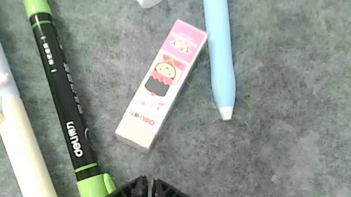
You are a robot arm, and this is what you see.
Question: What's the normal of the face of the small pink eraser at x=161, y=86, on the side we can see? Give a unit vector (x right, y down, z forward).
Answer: (0.11, -0.26, -0.96)

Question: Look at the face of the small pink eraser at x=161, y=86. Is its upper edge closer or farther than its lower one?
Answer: Farther

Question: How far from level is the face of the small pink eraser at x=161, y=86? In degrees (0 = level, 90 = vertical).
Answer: 3 degrees

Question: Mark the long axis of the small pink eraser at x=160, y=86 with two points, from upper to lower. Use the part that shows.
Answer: x=194, y=25 and x=128, y=143

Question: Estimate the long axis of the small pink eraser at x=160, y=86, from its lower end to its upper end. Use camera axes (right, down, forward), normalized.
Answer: (0.46, -0.84, 0.29)

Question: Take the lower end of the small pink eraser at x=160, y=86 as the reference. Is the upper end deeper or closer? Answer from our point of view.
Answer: Deeper

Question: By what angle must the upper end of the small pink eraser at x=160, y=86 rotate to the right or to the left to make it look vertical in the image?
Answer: Turn it 29 degrees left

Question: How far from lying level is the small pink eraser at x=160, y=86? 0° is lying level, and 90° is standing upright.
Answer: 1 degree

